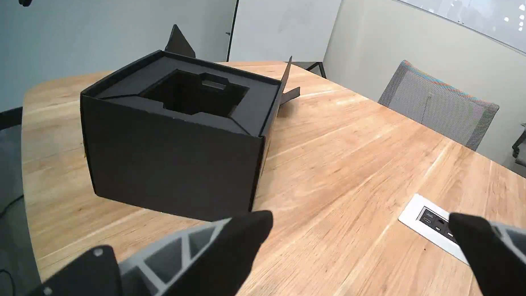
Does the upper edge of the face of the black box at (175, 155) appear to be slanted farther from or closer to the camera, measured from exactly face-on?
Closer.

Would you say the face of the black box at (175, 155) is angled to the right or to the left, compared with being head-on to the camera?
Left.

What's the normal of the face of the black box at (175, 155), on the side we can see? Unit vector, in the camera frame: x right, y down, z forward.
[-0.16, 0.53, -0.83]

